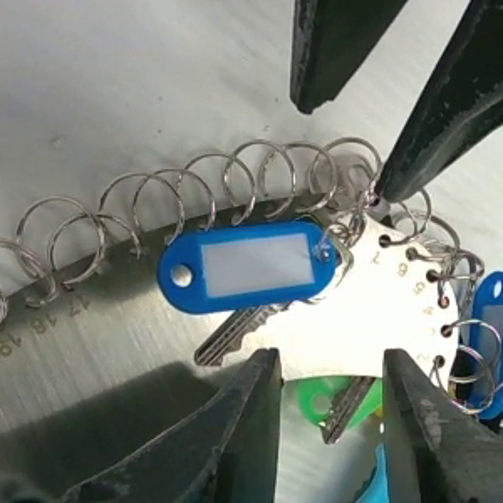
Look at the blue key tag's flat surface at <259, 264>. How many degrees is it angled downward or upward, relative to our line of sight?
6° upward
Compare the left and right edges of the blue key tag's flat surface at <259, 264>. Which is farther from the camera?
the right edge
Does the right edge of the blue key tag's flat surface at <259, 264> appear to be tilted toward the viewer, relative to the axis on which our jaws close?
no
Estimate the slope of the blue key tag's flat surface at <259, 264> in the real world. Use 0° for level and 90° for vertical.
6°
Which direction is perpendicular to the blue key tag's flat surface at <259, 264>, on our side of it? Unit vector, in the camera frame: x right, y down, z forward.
[0.20, -0.11, -0.97]
